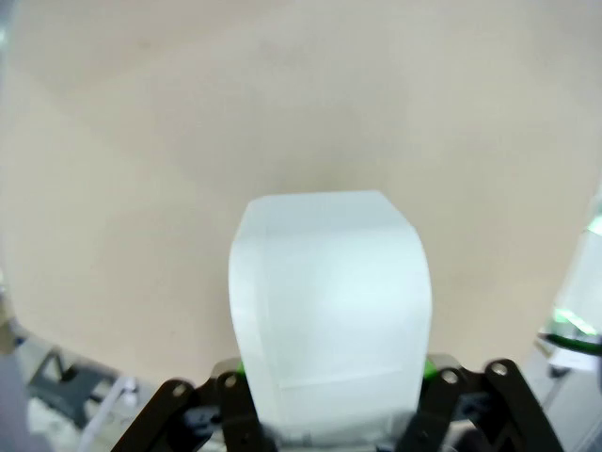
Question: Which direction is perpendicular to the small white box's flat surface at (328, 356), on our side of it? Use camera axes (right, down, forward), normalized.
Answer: [0.08, 0.18, -0.98]

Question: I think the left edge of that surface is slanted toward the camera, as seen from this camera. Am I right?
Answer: Yes

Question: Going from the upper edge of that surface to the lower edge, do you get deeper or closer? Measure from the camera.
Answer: Deeper

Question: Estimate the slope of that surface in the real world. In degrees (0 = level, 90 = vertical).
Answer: 9 degrees

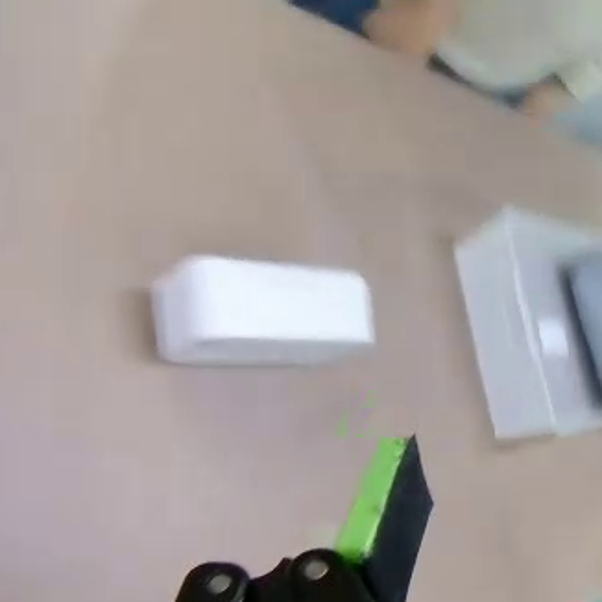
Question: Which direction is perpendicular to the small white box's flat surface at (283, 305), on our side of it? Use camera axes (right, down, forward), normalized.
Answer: [0.58, -0.27, -0.77]

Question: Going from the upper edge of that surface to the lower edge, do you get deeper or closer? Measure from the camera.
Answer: Closer

